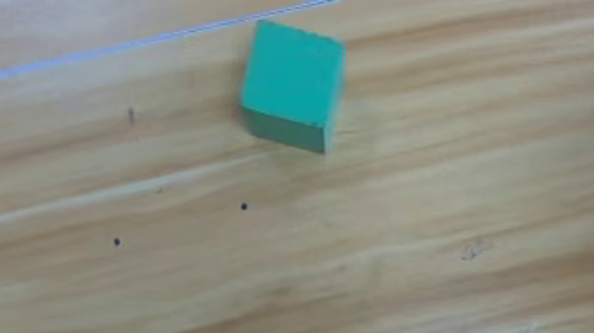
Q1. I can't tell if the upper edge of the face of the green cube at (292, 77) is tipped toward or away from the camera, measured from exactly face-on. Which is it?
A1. Away

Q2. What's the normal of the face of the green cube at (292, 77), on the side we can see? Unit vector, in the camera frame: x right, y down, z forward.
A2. x=-0.06, y=-0.27, z=-0.96

